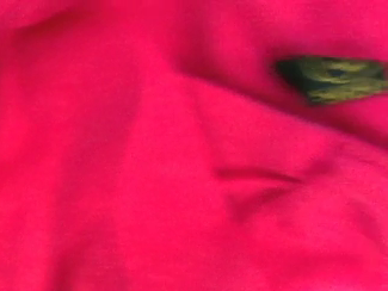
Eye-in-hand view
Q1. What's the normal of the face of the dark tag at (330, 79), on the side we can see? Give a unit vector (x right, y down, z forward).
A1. [0.07, 0.36, -0.93]

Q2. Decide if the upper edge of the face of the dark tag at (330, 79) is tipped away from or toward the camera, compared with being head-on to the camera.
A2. toward

